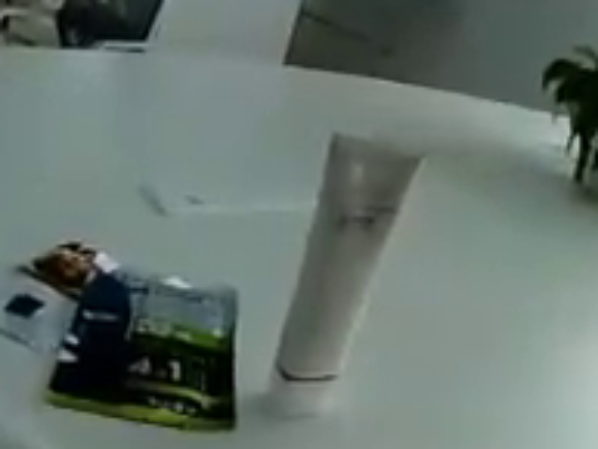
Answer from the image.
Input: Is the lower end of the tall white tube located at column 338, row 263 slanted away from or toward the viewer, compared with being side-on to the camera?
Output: Away from the viewer.
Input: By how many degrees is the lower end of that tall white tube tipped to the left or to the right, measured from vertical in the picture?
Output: To the left by 17 deg.
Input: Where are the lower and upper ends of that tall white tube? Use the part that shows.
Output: column 299, row 387 and column 377, row 140
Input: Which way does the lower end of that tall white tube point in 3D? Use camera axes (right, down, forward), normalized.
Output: [-0.24, 0.88, 0.40]
